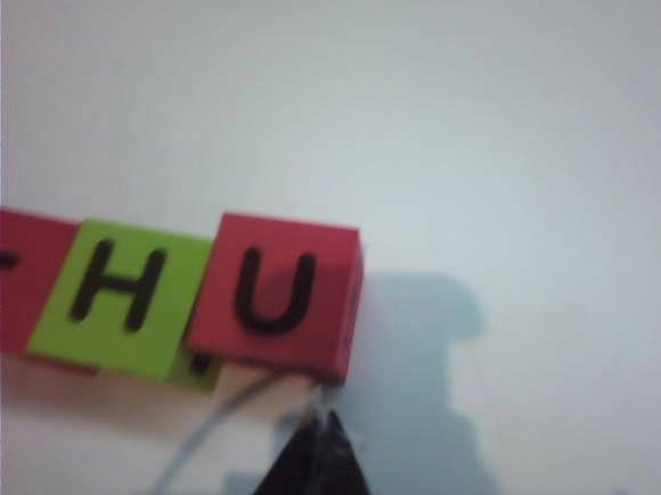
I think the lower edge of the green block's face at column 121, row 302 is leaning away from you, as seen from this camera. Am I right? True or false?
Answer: False.
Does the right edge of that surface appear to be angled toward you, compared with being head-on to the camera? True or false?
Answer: True.
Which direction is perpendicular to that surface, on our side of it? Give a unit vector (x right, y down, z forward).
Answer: [-0.11, -0.34, -0.94]
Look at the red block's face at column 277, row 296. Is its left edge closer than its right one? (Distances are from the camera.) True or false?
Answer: False.
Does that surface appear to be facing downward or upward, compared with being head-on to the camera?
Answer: Upward.
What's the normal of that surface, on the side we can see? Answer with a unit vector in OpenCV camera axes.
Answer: [-0.11, -0.33, -0.94]
